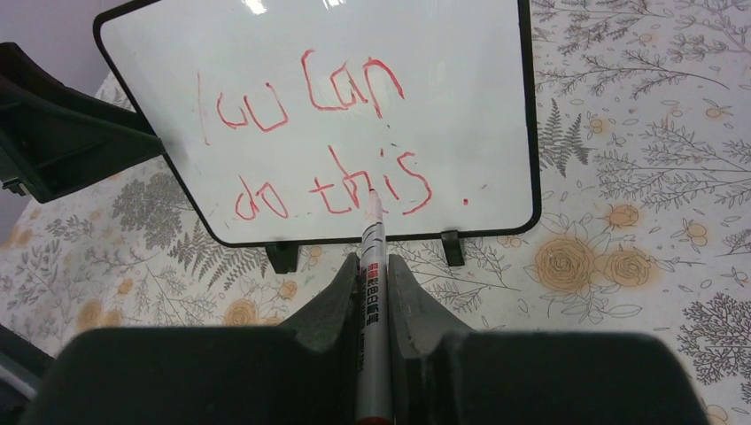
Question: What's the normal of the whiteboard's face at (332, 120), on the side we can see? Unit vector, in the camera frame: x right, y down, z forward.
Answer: x=-0.28, y=0.56, z=-0.78

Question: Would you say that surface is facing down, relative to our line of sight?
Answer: Yes

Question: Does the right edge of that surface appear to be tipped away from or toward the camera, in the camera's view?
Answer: Toward

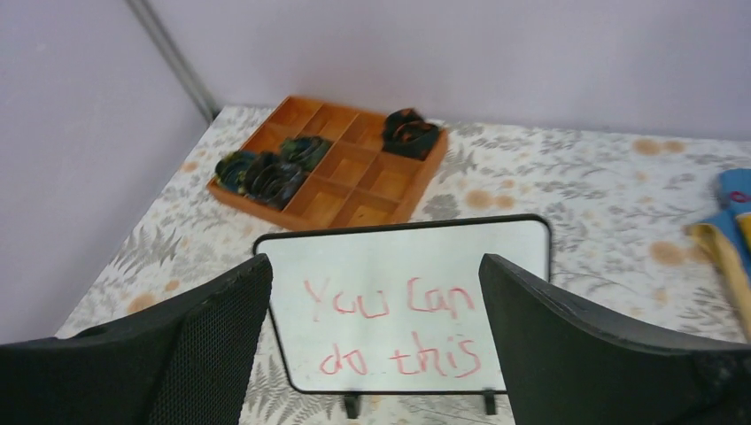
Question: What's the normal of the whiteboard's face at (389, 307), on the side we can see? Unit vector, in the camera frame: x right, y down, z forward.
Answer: x=-0.15, y=0.34, z=-0.93

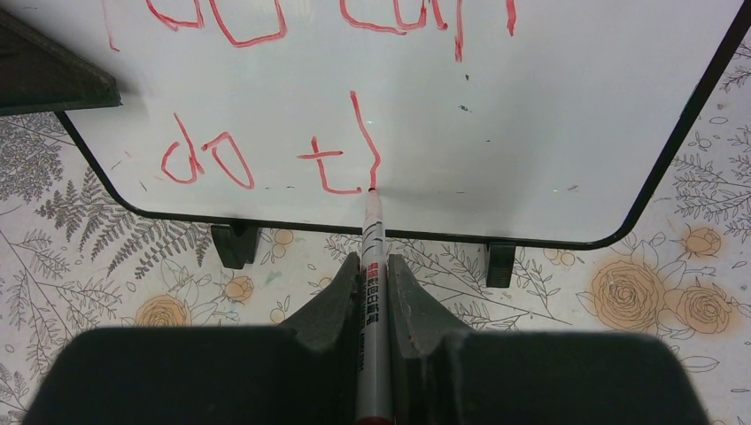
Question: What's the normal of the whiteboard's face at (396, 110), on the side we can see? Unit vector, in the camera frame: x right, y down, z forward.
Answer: x=-0.18, y=0.64, z=-0.74

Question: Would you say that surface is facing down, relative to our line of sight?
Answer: Yes

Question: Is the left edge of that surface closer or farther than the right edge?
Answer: Farther

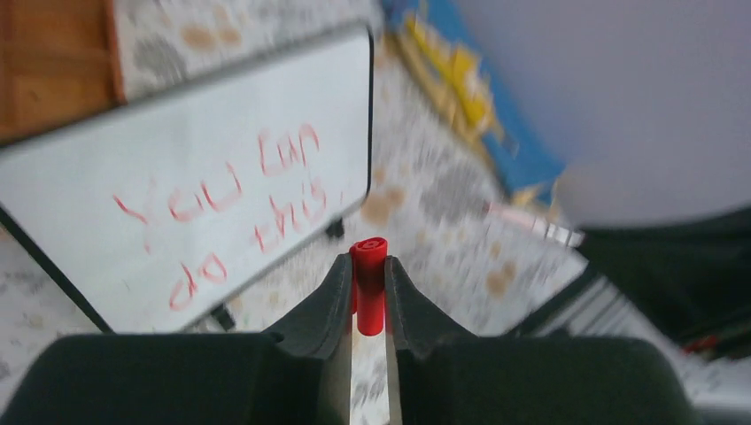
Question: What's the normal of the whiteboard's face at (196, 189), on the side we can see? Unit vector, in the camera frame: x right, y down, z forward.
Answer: x=0.75, y=0.47, z=-0.46

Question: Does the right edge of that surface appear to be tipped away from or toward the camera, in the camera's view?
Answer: Away

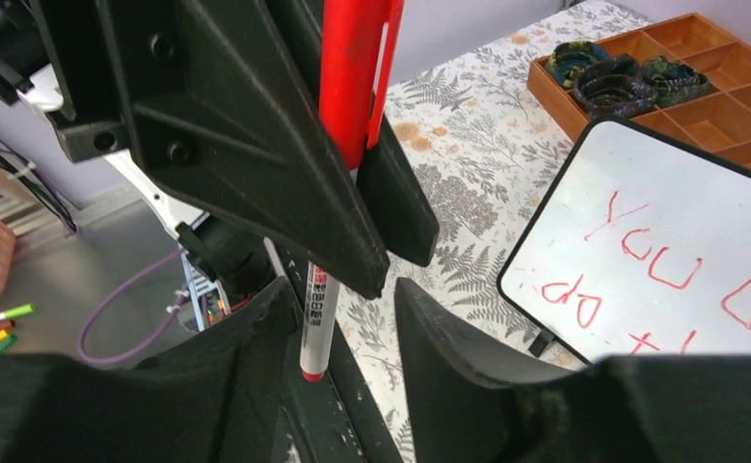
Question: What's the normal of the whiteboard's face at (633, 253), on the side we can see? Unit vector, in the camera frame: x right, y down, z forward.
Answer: x=-0.70, y=0.15, z=-0.69

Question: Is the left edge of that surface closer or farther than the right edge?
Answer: Farther

